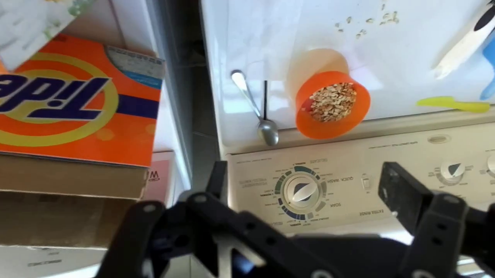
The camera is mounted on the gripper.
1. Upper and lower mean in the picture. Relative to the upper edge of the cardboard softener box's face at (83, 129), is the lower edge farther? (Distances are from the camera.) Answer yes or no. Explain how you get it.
Normal (right, down, forward): [0.32, -0.65, -0.69]
Result: No.
